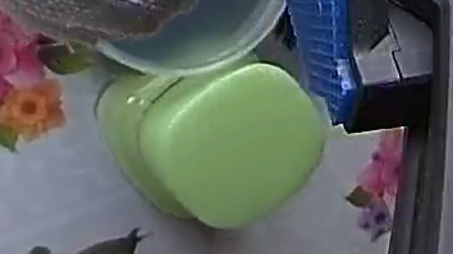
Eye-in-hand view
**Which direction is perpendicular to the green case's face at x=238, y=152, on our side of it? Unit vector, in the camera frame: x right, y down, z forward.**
[0.42, 0.21, -0.88]

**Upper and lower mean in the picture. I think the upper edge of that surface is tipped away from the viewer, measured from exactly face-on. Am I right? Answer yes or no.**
no

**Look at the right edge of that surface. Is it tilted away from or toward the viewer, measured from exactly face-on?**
away

